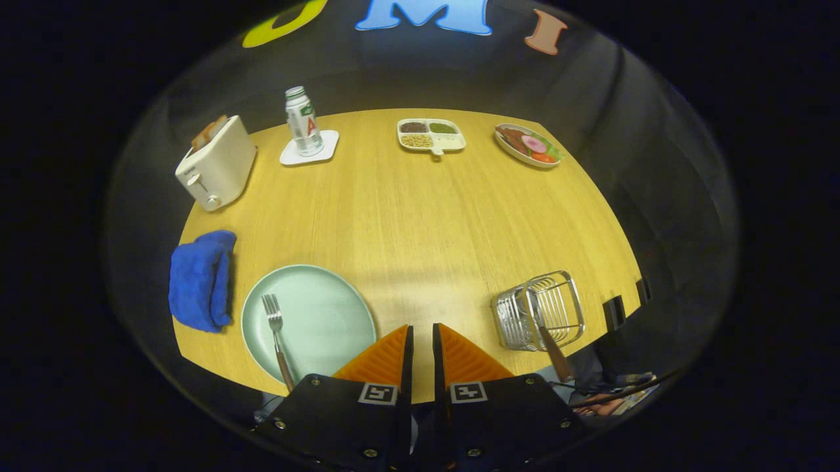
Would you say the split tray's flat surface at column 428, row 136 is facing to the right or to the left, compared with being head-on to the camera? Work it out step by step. Normal (right, down, forward): [0.09, -0.46, -0.89]
Result: Right
